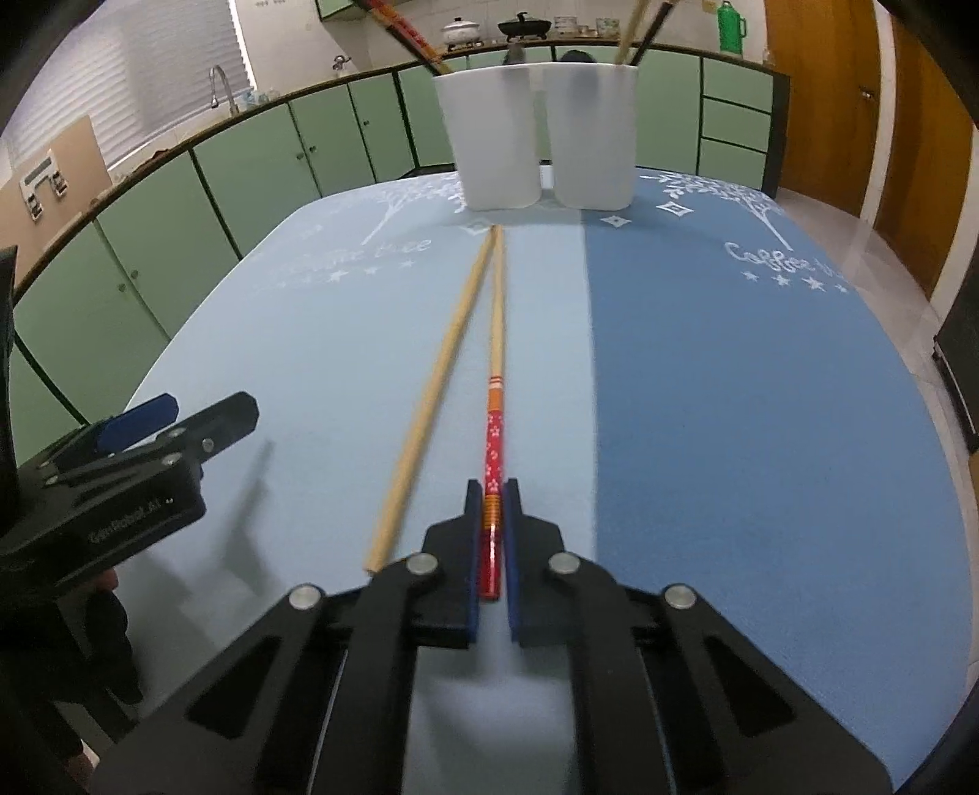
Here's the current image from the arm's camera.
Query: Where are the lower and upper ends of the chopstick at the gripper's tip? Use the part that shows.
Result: (489, 600) and (500, 229)
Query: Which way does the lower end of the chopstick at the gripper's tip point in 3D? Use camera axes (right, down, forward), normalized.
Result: x=-0.03, y=0.76, z=-0.64
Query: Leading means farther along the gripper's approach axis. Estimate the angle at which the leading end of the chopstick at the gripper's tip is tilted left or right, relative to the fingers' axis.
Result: Right by 2 degrees
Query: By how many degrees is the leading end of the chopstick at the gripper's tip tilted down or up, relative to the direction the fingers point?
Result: Up by 35 degrees
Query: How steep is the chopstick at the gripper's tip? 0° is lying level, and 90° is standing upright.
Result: 1 degree
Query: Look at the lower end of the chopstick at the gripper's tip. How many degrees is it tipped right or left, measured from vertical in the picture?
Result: Left by 2 degrees
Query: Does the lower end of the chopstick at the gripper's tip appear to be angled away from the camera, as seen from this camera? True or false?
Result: False
